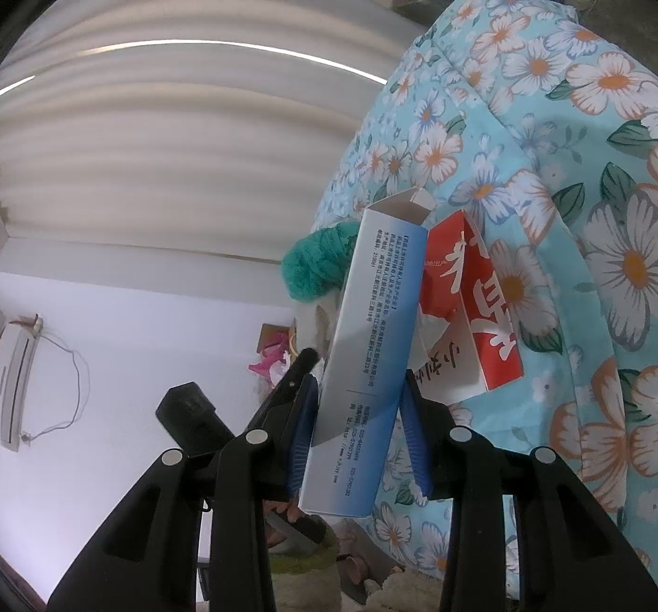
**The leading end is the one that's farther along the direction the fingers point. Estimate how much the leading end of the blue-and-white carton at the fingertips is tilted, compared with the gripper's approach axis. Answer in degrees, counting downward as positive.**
-58

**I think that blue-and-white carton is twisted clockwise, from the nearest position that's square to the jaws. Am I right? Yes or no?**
Yes.

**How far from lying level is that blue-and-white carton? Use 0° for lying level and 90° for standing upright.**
11 degrees.

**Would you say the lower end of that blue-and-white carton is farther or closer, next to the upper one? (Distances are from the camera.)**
Closer.

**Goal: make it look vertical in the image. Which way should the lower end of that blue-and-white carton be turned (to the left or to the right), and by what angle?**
Turn it 11 degrees to the right.

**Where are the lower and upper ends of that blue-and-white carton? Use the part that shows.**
334,517 and 399,184

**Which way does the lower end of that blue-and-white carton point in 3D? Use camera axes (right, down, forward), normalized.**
[-0.23, 0.93, -0.29]

